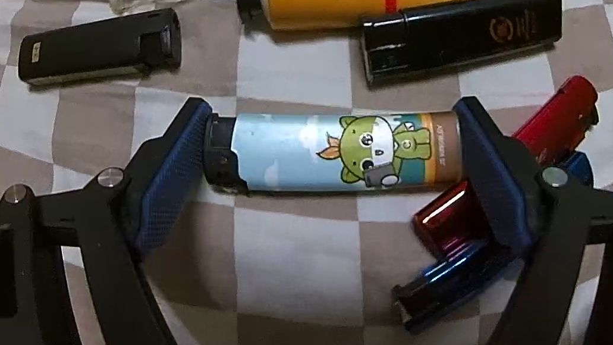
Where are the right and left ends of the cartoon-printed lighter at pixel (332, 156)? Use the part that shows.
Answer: (460, 145) and (203, 153)
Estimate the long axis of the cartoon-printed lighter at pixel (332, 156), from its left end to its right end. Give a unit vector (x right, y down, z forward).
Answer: (1.00, -0.01, -0.05)
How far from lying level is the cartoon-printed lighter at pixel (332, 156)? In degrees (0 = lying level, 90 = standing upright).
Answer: 1°.
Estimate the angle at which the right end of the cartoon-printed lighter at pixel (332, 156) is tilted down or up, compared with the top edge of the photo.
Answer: 2° up.
